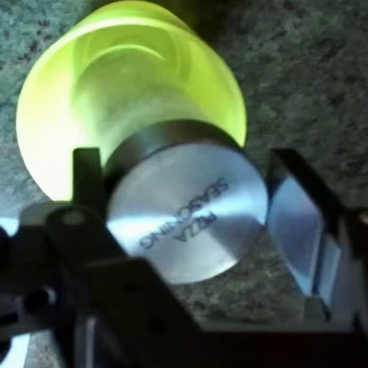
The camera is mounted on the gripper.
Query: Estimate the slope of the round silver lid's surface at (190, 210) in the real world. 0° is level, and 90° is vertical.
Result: 11°
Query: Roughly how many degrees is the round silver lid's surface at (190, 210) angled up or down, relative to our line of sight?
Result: Down by 30°
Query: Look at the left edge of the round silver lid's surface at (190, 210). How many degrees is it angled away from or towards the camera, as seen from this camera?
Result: Towards the camera by 18°
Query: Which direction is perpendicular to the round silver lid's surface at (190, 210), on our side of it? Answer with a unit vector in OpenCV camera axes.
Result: [0.26, 0.44, -0.86]
